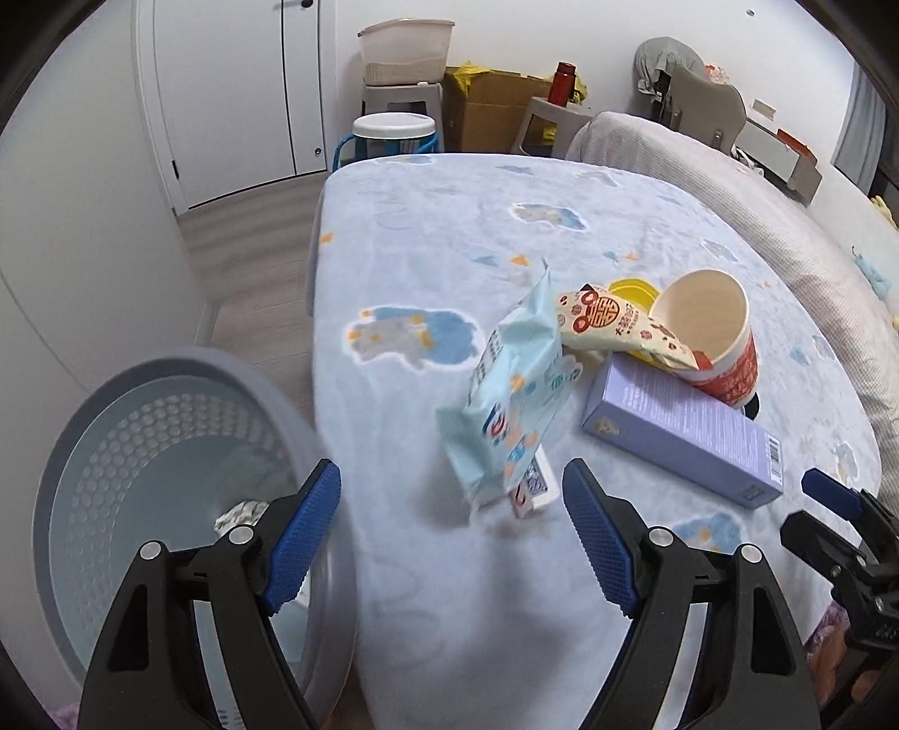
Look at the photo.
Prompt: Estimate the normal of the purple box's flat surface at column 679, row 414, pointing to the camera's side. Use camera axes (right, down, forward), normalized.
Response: [0.06, -0.59, -0.80]

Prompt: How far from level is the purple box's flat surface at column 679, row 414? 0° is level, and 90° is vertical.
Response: 1 degree.

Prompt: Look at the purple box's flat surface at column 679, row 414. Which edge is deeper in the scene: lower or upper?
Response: Upper.

